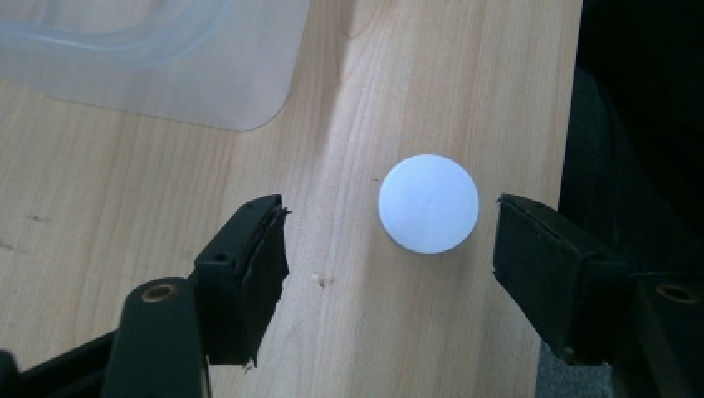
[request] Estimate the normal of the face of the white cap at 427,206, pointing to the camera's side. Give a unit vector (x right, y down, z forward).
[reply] [-0.10, -0.20, -0.98]
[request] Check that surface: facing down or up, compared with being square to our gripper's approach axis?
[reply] up
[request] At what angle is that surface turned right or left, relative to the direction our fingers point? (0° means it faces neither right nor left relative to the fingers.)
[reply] left by 6 deg
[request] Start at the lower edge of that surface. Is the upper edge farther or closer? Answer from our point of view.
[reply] farther
